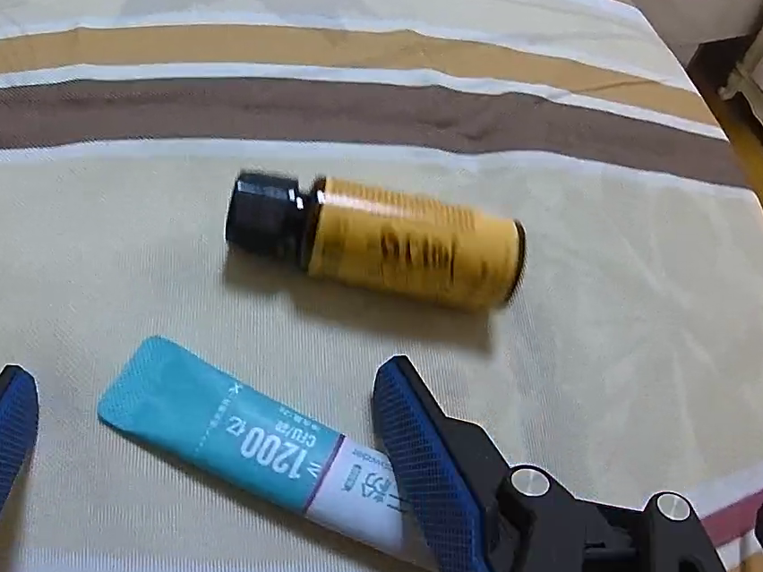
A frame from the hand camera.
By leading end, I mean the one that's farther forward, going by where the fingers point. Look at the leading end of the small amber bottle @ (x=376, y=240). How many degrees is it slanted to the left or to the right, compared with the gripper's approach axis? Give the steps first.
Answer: Ends: left (x=229, y=204); right (x=521, y=277)
Axis, right to left (right, down, forward): (-0.96, -0.24, -0.12)
Fingers: (-0.31, -0.35, 0.88)
Result: 74 degrees left.
